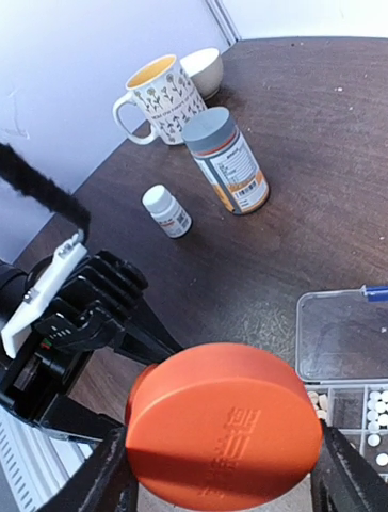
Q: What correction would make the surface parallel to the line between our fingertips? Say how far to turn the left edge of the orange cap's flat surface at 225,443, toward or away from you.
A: Turn it 7 deg away from me
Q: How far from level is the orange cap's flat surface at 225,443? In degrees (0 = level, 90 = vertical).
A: 60 deg
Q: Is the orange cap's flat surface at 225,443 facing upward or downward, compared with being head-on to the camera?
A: Down
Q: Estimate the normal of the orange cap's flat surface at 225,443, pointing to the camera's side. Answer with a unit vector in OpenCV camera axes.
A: [0.04, 0.25, -0.97]
